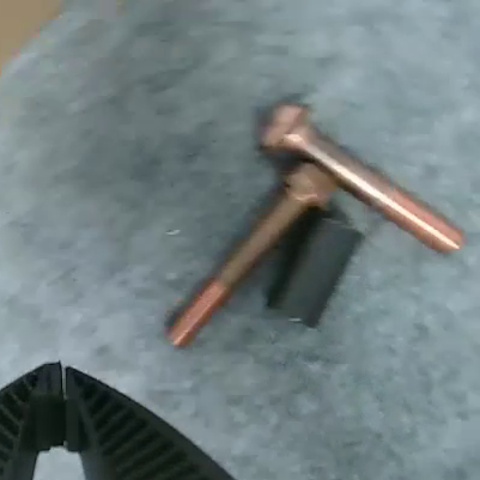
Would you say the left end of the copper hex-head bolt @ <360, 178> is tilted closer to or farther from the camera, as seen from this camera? Closer
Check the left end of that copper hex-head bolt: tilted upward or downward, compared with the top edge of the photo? Up
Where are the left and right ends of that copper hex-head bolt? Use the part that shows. <270, 115> and <457, 248>
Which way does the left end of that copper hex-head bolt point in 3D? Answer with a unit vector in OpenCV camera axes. [-0.79, -0.60, -0.10]
